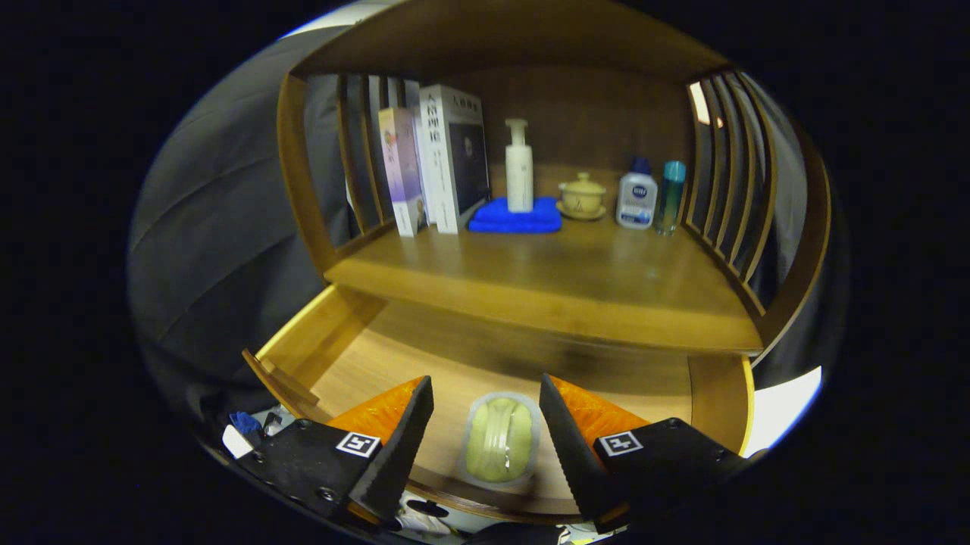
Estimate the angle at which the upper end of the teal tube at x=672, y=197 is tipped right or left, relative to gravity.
1 deg left

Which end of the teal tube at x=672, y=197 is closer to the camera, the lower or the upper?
upper

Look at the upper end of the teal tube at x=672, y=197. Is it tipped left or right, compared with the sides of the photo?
right

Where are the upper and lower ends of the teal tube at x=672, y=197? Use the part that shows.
x=675, y=160 and x=664, y=235

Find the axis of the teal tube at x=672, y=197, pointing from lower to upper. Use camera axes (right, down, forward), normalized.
(-0.10, -0.83, -0.55)

